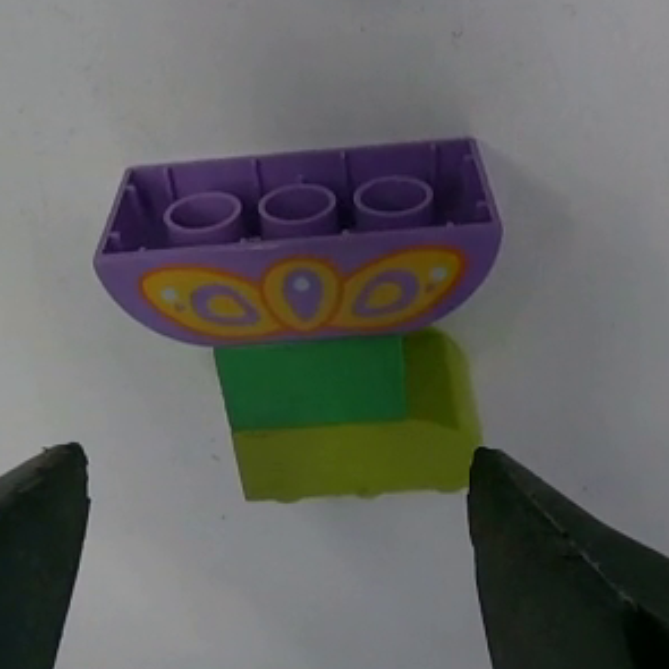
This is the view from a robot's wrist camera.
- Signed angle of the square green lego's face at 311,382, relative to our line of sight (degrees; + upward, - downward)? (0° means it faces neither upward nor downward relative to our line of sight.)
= -37
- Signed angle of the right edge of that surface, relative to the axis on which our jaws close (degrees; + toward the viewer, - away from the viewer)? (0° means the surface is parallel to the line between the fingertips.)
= 1
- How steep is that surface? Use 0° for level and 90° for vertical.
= 4 deg.
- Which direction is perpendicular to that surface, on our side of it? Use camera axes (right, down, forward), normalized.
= (-0.01, 0.55, -0.83)
